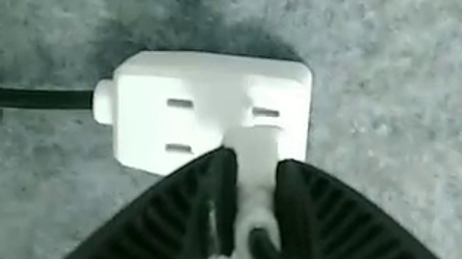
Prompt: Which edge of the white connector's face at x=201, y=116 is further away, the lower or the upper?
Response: The lower edge

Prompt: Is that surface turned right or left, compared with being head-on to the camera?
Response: Left

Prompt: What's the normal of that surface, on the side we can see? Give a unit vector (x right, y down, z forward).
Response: (-0.22, 0.31, -0.93)

